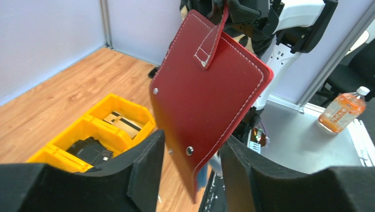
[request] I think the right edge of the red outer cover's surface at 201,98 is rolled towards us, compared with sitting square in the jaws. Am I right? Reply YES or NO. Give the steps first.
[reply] Normal (right, down, forward): x=-0.73, y=-0.10, z=-0.68
Line between the fingertips: x=1.00, y=0.02, z=-0.03
Result: YES
